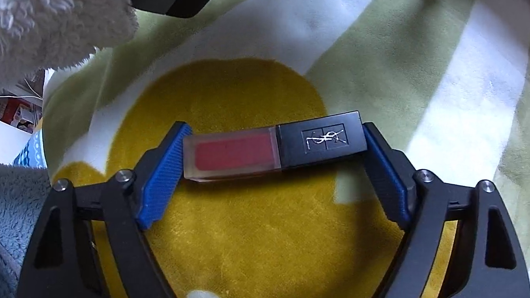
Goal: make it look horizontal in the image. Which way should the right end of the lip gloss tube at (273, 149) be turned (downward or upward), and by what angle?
turn it 11 degrees down
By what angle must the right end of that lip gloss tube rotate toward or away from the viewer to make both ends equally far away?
turn it 2 degrees away from the viewer
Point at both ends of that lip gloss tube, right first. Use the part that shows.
(363, 127) and (182, 162)
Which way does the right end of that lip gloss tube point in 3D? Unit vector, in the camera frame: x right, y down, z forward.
[0.98, -0.19, -0.06]
